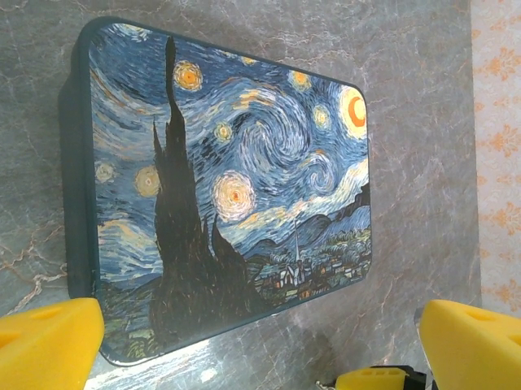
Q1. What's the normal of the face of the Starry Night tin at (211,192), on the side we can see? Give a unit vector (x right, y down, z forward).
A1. x=0.64, y=0.00, z=-0.77

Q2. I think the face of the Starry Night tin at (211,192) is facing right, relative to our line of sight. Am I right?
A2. yes

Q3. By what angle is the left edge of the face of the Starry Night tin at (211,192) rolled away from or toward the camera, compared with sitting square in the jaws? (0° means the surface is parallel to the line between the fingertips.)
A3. 40° toward

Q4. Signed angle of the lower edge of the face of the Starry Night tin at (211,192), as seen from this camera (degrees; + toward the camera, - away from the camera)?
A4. 0

